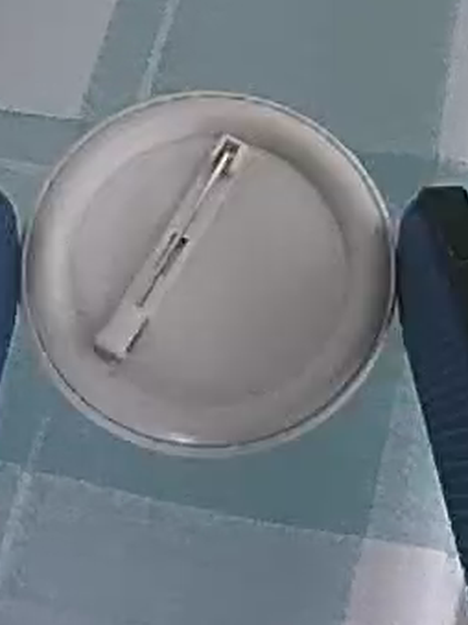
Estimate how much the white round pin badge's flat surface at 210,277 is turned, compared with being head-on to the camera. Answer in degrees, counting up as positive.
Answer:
10
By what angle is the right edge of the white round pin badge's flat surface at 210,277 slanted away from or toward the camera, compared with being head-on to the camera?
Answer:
Away by 1 degree
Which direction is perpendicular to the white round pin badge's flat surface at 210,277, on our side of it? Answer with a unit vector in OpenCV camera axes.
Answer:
(0.04, -0.14, -0.99)
